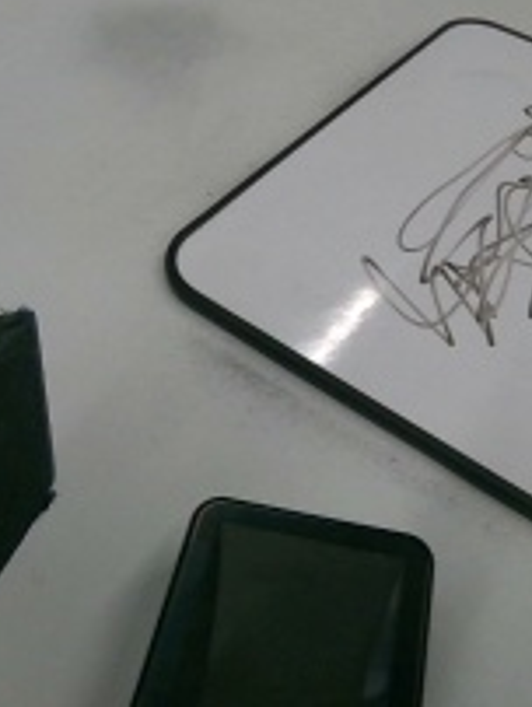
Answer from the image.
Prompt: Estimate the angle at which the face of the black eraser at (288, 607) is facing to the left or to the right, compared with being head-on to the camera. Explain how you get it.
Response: Normal (right, down, forward): x=0.02, y=-0.59, z=-0.81
Result: right by 3 degrees

